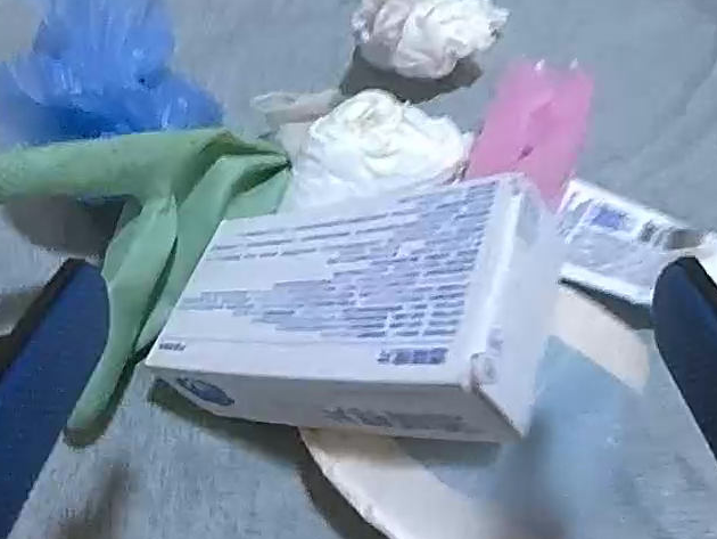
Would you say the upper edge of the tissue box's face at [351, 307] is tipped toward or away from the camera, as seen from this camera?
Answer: away
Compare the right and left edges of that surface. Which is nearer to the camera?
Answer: right
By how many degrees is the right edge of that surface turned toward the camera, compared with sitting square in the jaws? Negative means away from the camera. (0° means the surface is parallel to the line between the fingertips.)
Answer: 29
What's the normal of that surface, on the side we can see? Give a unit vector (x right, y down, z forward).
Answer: (-0.50, -0.59, -0.64)
